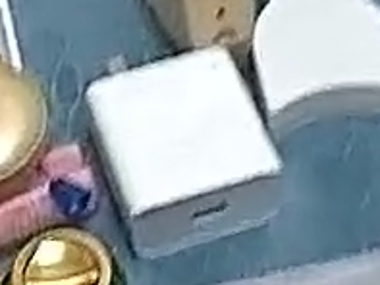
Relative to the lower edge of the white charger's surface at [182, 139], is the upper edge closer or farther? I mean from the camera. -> Farther
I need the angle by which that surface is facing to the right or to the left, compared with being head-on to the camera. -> To the left by 1°
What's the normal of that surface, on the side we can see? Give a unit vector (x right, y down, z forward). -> x=0.00, y=-0.54, z=-0.84
